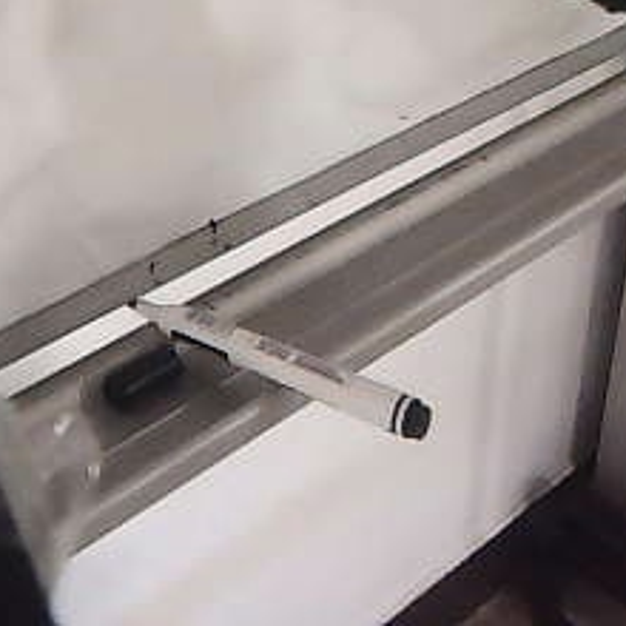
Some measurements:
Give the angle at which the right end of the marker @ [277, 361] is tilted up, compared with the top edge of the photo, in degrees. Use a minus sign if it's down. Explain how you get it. Ends: right [429, 428]; left [136, 299]
Result: -24
